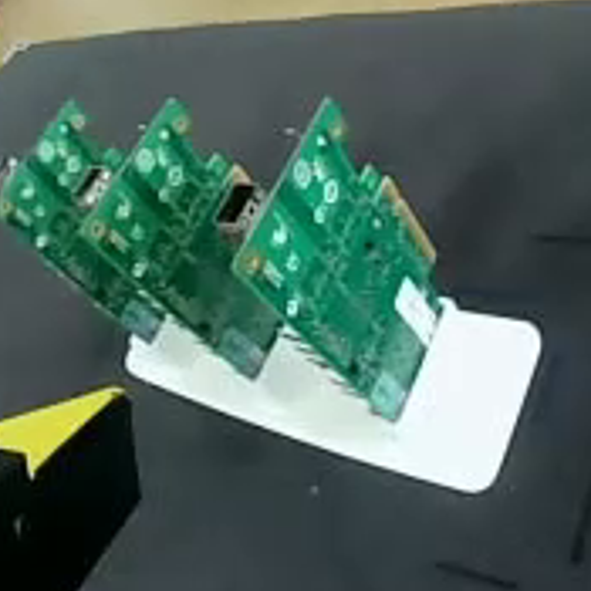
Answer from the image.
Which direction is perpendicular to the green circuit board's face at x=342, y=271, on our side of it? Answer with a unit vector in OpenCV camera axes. (0.77, 0.17, -0.61)
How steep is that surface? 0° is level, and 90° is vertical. 89 degrees
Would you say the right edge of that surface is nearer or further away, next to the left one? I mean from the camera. further away
